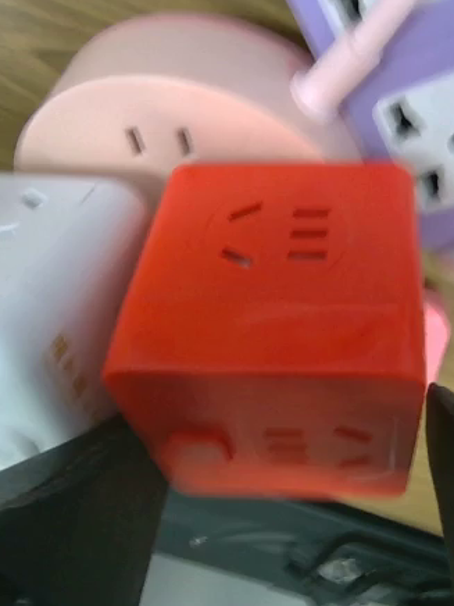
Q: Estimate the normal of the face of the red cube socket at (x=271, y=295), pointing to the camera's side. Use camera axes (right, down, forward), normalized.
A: x=-0.11, y=-0.63, z=-0.77
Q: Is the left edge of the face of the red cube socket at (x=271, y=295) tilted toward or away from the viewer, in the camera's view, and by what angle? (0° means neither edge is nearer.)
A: 4° away
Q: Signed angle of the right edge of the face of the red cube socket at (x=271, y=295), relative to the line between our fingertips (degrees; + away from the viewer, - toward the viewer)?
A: 2
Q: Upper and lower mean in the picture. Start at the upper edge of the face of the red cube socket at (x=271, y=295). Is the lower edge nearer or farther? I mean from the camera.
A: nearer
